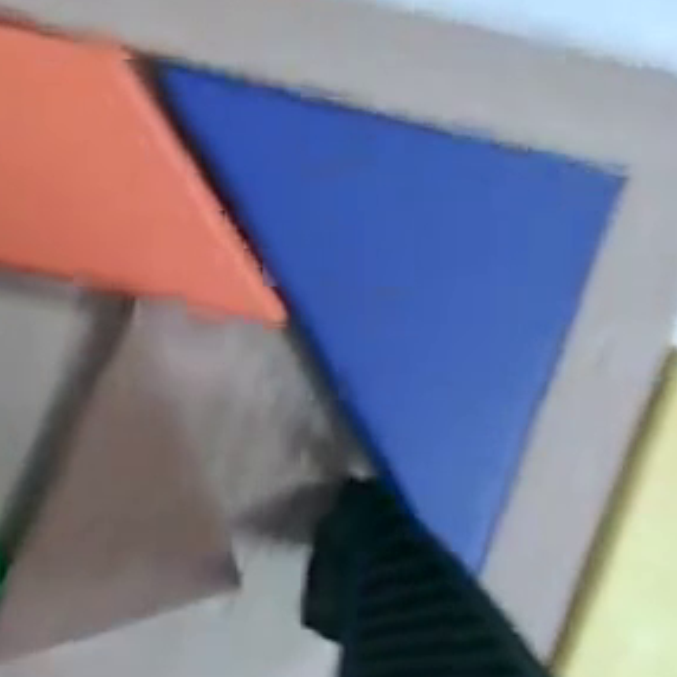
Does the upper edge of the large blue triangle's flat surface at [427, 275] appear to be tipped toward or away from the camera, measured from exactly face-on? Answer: toward
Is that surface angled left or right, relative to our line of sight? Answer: right
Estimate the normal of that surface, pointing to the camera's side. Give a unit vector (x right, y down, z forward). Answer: (0.13, 0.23, -0.97)
